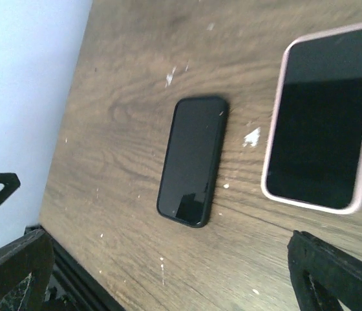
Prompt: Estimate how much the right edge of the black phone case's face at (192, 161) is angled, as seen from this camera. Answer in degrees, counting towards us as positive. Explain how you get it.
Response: Normal (right, down, forward): x=-0.66, y=-0.16, z=-0.73
Result: 39

